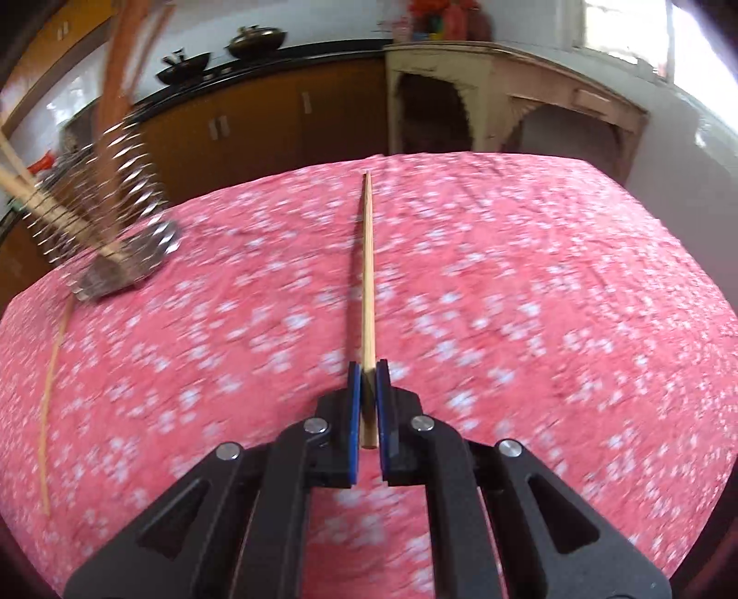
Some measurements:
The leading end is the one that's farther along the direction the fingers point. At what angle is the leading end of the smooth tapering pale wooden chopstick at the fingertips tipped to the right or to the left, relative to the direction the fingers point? 0°.
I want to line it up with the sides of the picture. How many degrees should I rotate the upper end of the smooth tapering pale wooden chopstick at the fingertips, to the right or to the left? 0°.
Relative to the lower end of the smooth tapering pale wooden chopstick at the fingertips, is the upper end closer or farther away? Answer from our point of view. Farther away.
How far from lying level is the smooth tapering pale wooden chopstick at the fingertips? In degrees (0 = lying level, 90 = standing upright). 1°.
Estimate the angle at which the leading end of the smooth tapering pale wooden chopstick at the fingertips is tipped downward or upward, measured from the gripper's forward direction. 34° up.
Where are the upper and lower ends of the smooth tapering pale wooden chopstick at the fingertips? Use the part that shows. (367, 172) and (369, 448)
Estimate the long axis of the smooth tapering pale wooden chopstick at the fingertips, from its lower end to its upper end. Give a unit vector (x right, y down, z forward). [0.00, -0.75, 0.67]
